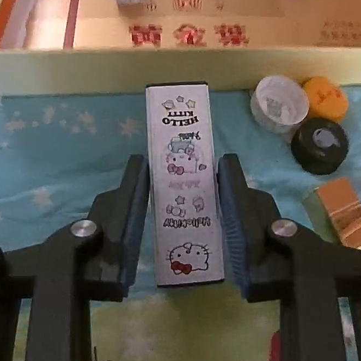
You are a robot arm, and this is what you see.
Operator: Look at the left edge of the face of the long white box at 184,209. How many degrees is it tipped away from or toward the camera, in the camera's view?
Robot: 8° toward
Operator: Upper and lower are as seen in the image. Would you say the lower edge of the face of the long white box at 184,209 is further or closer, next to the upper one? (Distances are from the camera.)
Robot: closer
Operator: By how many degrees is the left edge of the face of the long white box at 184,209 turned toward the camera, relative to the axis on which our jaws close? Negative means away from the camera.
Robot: 7
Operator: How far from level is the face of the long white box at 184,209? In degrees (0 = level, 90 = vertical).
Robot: 10°
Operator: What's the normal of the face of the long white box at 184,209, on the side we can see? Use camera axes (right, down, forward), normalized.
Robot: (0.12, -0.24, -0.96)
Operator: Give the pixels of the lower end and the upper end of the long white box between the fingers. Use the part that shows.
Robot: 191,285 and 178,82
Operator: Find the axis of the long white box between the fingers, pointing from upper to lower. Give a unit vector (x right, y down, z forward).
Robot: (0.06, 0.98, -0.20)
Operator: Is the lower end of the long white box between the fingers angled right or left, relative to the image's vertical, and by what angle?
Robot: 4° right
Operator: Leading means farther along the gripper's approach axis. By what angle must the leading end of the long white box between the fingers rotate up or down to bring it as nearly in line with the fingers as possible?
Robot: turn it 45° down
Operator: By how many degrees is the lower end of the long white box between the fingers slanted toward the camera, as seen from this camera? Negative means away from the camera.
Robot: 12
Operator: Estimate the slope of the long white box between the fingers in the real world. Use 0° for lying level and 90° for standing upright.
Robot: 11°
